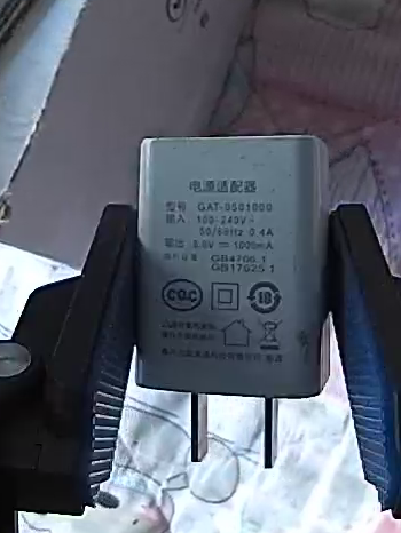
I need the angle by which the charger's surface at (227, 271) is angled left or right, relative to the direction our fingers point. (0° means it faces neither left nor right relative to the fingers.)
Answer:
17 degrees left
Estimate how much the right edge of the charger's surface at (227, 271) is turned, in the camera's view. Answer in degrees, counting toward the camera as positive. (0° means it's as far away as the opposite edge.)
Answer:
14
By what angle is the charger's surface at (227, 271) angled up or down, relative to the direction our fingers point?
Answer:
32 degrees up
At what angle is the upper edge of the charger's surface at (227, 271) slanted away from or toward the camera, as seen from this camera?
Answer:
2 degrees toward the camera
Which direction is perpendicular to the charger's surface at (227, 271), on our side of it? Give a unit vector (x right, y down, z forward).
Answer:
(-0.28, 0.02, -0.96)
